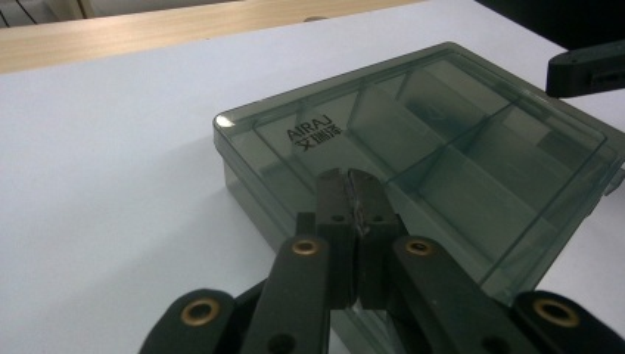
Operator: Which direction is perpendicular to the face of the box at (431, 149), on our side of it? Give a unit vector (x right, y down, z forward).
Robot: [0.17, -0.65, -0.74]
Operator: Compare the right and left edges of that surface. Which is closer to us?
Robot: left
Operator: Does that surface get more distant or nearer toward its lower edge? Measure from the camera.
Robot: nearer
